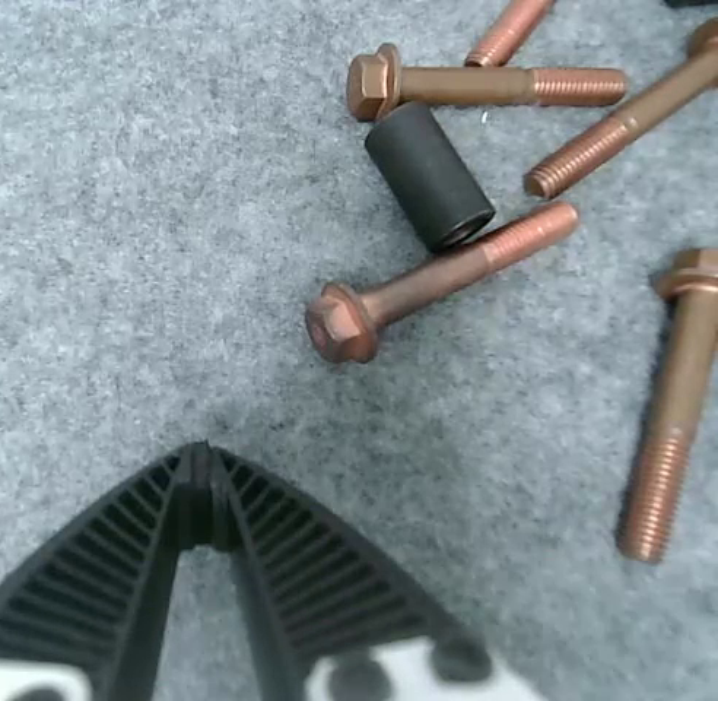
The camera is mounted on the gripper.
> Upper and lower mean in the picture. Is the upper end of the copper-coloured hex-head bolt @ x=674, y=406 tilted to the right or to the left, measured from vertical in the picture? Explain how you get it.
Ends: upper x=708, y=248; lower x=640, y=560
Result: To the right
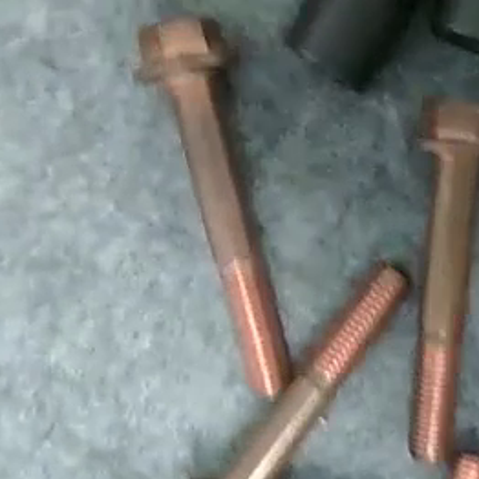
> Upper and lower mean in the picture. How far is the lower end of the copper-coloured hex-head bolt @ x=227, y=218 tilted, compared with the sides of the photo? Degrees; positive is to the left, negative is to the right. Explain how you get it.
Ends: lower x=279, y=394; upper x=167, y=19
Result: -17
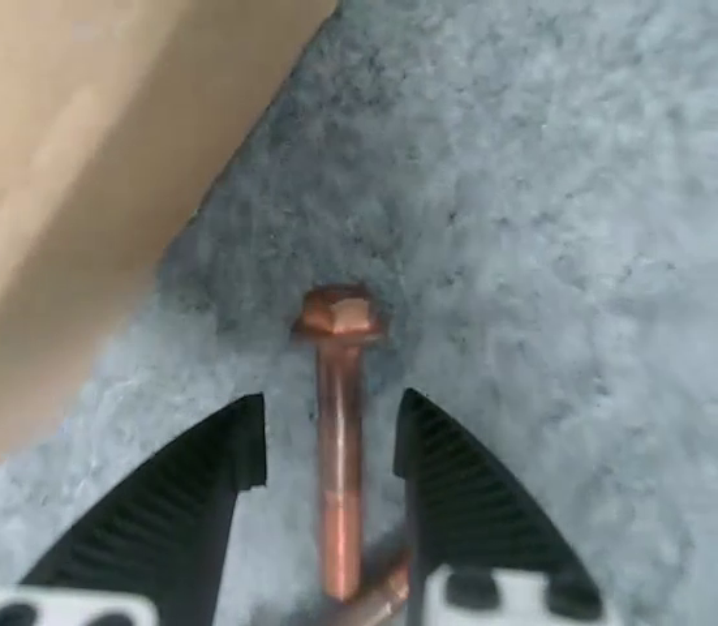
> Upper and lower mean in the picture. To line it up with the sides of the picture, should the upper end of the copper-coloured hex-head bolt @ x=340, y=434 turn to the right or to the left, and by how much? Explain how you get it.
Ends: upper x=340, y=286; lower x=339, y=600
Result: 0 deg
